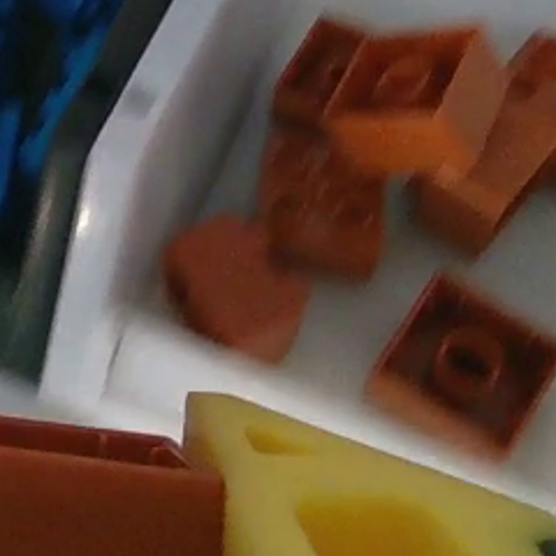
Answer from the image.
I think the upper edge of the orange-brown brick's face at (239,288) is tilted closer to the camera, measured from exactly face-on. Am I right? No.
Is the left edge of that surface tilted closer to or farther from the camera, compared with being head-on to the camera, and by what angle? Closer by 6 degrees.
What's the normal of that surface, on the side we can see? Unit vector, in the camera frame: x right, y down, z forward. (0.14, -0.38, -0.91)
